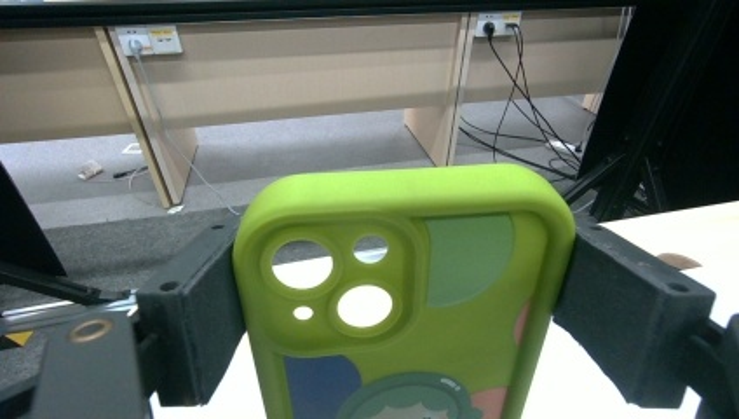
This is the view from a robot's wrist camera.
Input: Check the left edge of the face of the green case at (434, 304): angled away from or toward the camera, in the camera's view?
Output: toward the camera
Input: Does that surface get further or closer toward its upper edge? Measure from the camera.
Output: closer
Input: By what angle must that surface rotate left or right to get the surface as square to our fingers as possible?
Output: turn it 4 degrees left
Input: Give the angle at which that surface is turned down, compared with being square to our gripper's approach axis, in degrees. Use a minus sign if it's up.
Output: 6
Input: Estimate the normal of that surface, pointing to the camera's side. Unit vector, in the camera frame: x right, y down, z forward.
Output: (0.08, 0.39, -0.92)
